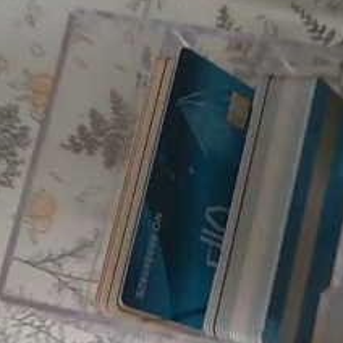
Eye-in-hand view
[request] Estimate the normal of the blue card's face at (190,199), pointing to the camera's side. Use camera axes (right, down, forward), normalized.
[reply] x=0.57, y=-0.15, z=-0.81
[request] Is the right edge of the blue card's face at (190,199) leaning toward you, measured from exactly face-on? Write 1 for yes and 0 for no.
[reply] 0
